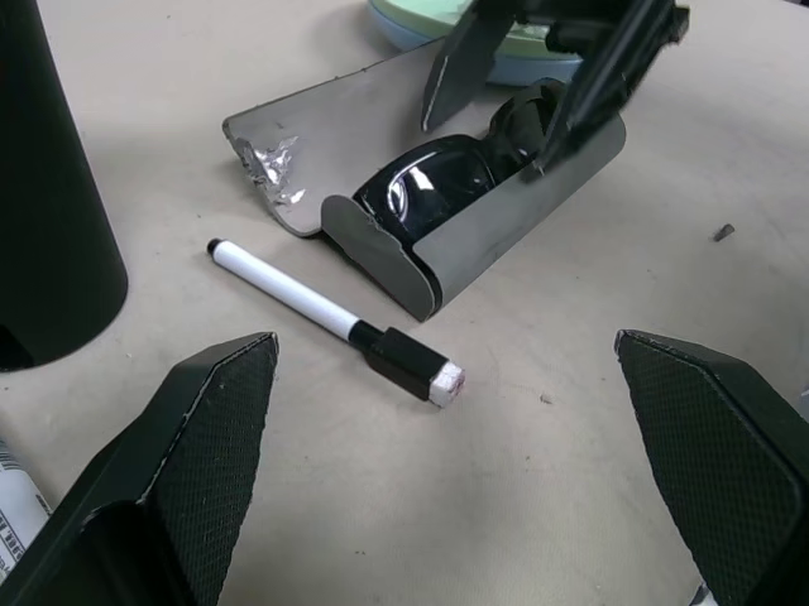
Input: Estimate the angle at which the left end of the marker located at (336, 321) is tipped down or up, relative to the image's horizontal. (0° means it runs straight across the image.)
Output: 32 deg up.
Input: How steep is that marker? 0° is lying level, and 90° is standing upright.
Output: 2 deg.
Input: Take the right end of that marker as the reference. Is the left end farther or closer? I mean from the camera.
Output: Farther.
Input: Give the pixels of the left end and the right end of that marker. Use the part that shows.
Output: (209, 242) and (457, 395)
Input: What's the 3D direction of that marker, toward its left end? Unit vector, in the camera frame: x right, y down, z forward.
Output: [-0.81, -0.45, 0.38]
